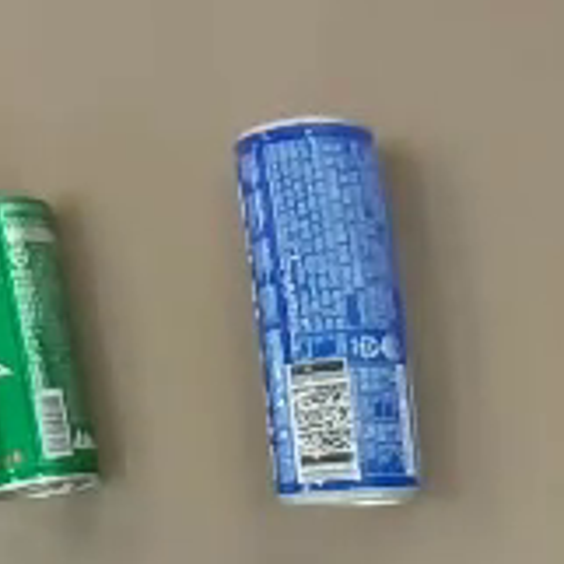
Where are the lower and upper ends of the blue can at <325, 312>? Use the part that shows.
<343, 505> and <299, 119>
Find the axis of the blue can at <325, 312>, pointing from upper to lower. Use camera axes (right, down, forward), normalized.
(0.09, 0.98, -0.18)
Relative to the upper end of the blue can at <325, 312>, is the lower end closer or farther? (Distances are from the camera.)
Closer
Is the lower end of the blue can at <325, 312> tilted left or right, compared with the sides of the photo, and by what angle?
Right by 7°
